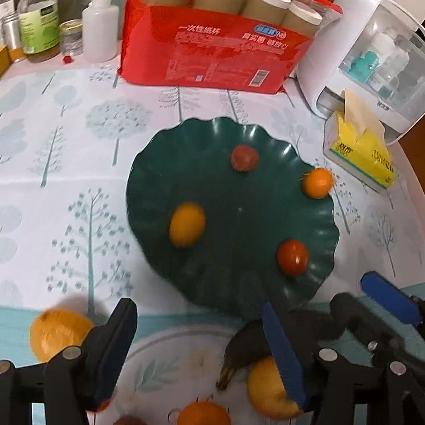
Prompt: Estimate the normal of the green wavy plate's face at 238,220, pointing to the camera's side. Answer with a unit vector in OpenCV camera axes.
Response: (0.26, -0.45, -0.85)

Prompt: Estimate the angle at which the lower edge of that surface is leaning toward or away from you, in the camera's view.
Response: 27 degrees toward

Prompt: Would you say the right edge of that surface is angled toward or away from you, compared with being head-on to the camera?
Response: Away

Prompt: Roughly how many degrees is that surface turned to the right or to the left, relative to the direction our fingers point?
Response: 14 degrees right

